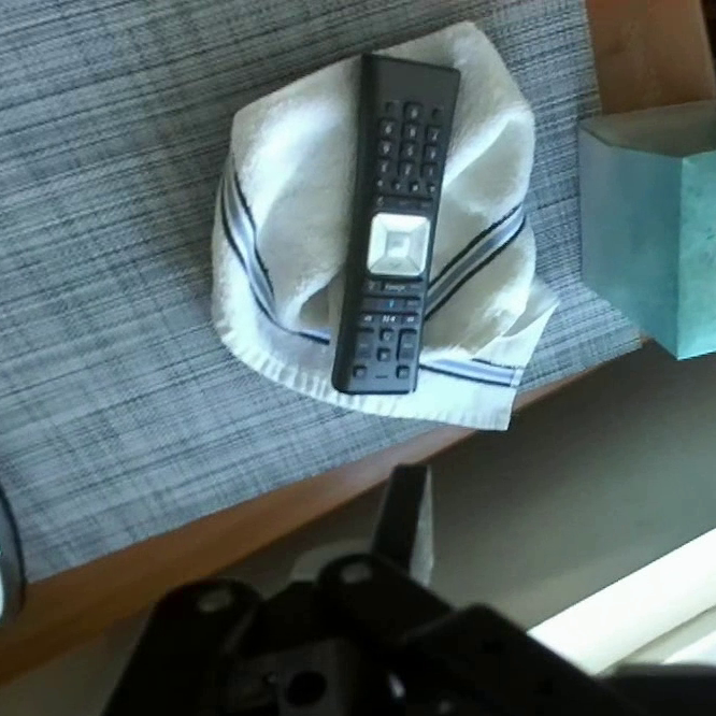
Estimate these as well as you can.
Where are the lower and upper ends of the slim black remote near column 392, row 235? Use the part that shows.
column 378, row 396 and column 408, row 60
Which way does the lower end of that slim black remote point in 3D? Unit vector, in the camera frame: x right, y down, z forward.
(-0.07, 0.92, 0.38)
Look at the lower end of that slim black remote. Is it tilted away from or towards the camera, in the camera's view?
away from the camera
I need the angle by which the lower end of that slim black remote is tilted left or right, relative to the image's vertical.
5 degrees left
